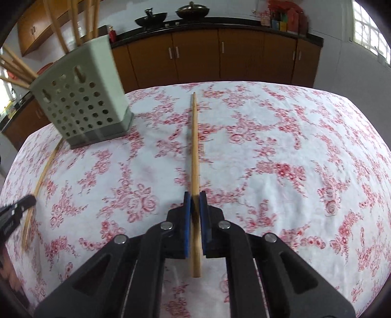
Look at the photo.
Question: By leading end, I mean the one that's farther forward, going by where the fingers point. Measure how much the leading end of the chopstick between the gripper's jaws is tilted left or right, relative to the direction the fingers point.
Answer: left by 1°

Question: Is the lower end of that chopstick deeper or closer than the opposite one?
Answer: closer

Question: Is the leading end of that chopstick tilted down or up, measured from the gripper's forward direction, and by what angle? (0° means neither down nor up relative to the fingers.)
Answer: up by 36°

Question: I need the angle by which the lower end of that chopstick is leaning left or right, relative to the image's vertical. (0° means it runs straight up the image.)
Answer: right by 1°

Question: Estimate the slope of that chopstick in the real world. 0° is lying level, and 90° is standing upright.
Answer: 0°

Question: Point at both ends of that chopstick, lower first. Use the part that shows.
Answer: x=196, y=277 and x=194, y=92

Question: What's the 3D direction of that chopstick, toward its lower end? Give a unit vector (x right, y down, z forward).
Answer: [0.01, 0.77, -0.64]

